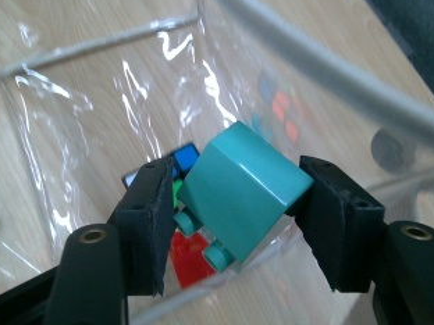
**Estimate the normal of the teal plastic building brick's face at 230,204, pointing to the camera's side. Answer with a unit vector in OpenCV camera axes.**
[-0.48, 0.10, -0.87]

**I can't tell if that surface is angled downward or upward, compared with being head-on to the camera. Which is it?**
Downward.

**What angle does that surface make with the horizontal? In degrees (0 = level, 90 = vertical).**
43 degrees.

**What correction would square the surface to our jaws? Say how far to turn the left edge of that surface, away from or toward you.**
Turn it 30 degrees toward me.

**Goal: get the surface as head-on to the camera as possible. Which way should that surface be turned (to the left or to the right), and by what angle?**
Turn it 27 degrees to the right.

